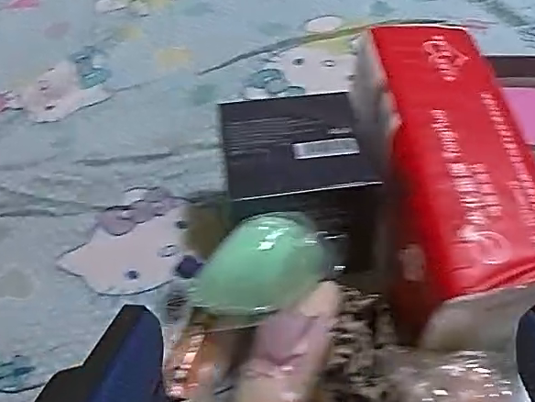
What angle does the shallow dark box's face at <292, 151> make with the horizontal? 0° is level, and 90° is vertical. 6°
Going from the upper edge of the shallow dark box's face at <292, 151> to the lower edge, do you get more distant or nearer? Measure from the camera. nearer
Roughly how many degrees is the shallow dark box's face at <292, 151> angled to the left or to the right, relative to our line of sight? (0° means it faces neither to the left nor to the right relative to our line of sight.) 0°
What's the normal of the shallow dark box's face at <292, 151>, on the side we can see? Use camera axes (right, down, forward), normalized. [-0.03, -0.65, -0.76]
